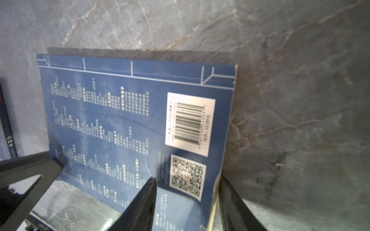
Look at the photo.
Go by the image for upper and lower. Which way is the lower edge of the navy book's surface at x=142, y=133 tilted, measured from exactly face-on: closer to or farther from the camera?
Farther.

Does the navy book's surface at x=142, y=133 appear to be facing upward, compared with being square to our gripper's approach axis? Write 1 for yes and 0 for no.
1

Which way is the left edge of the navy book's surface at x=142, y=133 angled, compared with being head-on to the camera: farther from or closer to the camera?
Farther.

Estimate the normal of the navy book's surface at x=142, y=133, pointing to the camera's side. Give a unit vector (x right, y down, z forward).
(-0.35, 0.20, -0.92)

